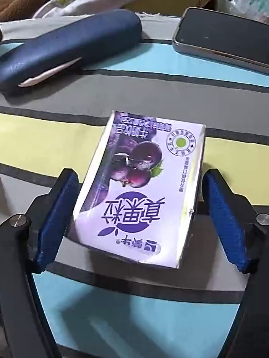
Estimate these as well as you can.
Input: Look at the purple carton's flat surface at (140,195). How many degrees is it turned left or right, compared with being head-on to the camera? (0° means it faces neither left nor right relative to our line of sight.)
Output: 3° left
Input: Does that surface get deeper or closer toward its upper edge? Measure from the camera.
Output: deeper
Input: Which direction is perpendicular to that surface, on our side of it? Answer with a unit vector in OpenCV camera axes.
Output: (-0.08, -0.33, -0.94)
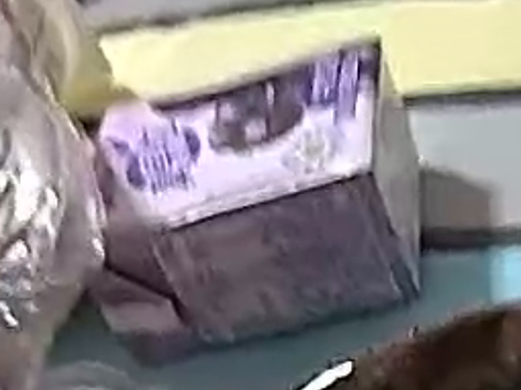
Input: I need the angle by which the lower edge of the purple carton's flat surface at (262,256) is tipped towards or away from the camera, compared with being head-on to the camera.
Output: 35° away from the camera
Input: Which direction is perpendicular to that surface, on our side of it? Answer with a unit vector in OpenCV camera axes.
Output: (-0.12, 0.53, -0.84)
